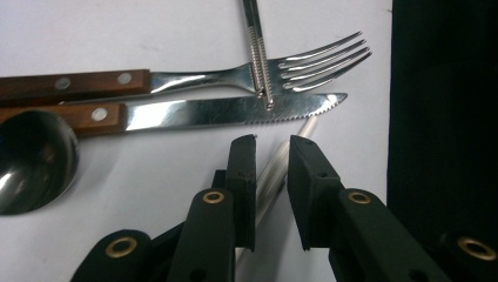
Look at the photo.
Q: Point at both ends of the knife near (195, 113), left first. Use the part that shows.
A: (1, 124) and (347, 105)
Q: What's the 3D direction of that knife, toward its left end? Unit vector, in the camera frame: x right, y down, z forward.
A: [-0.98, 0.08, -0.19]
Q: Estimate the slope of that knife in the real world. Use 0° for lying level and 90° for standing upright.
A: 4 deg.
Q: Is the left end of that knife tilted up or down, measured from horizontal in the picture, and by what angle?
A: Down by 3 deg.
